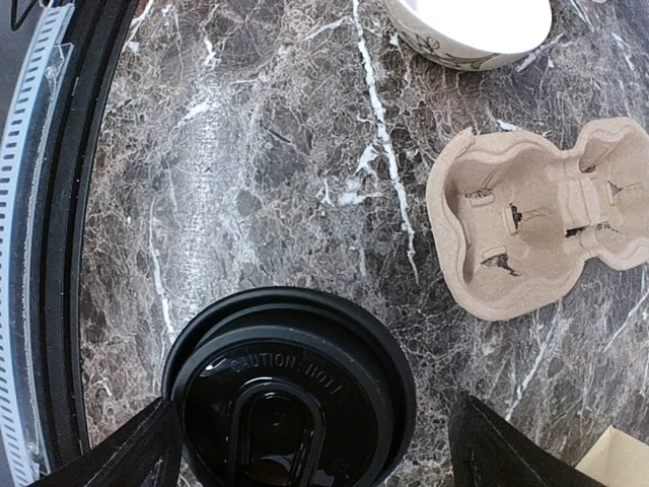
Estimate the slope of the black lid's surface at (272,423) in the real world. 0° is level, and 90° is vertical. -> 4 deg.
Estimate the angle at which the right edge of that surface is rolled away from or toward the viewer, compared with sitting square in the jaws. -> Toward by 3 deg.
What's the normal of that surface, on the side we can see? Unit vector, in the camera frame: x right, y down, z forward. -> [-0.03, 0.02, -1.00]
